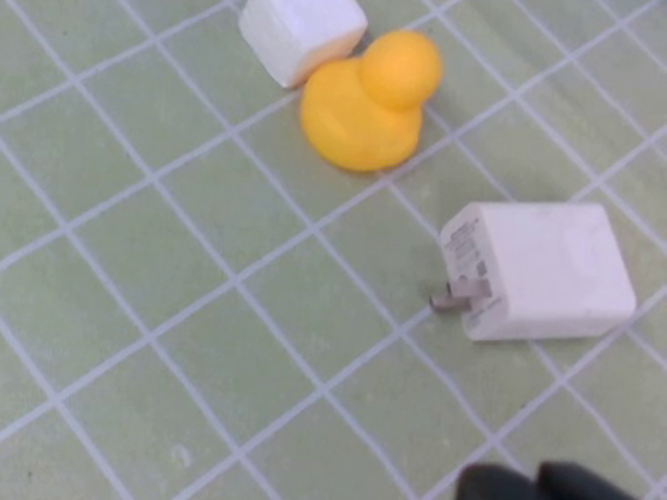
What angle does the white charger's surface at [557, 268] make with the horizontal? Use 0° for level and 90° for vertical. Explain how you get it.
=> Normal (right, down, forward): [0.43, -0.42, -0.80]
Up: [0.42, -0.43, -0.80]
Result: 1 deg
